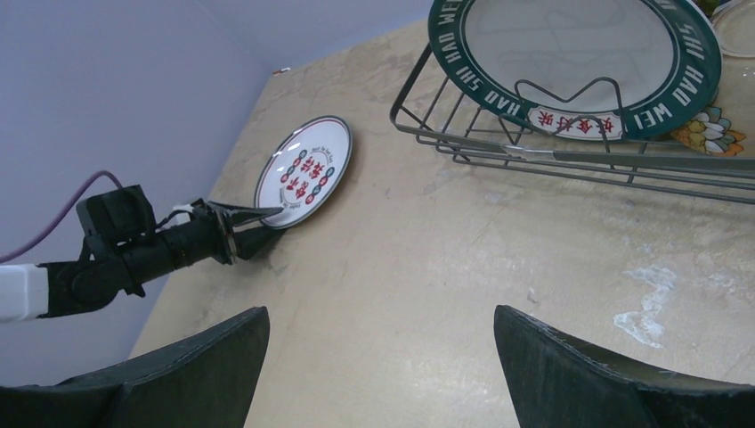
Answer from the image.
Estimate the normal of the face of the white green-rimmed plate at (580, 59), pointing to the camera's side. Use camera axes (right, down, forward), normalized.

[-0.50, 0.85, -0.16]

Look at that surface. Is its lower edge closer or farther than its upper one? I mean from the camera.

farther

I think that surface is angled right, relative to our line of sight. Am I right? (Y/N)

N

